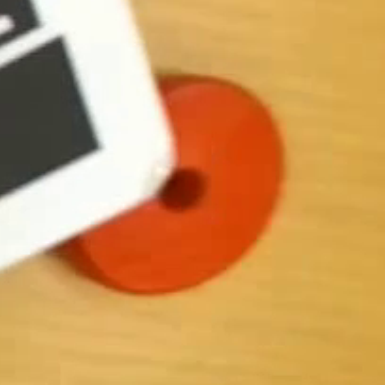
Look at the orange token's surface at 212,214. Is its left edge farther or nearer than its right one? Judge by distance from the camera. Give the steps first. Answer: Normal (right, down, forward): x=0.47, y=0.18, z=-0.86
Result: nearer
